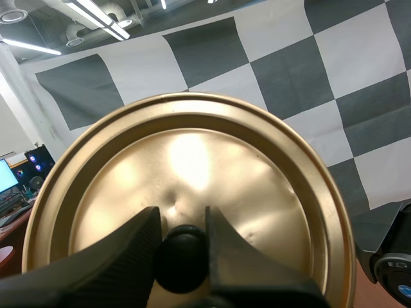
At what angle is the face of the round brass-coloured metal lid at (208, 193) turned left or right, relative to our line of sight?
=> 2 degrees left
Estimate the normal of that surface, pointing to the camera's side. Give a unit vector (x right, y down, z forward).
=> [-0.05, -0.16, -0.99]
